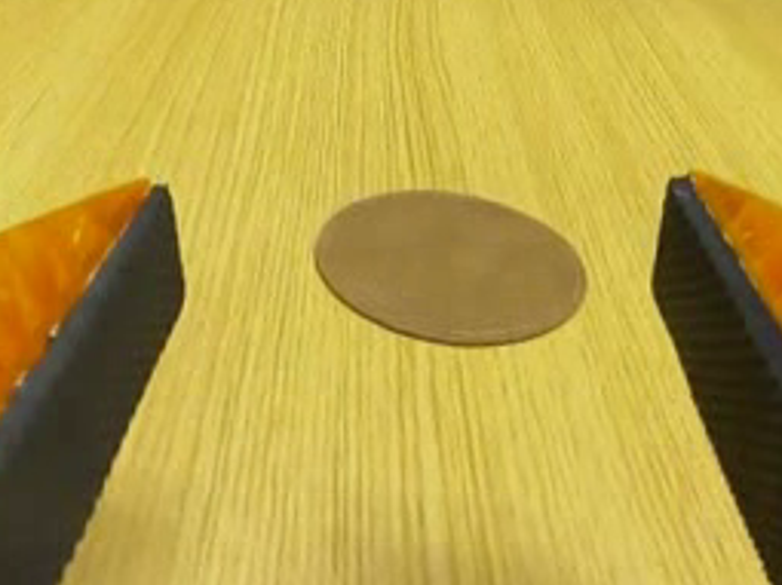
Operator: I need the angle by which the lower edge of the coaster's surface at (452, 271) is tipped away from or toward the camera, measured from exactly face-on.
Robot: 50° toward
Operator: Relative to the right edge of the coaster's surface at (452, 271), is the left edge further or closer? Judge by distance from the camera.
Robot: closer
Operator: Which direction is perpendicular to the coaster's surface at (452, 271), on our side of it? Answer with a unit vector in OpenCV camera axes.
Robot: (0.17, -0.74, -0.65)
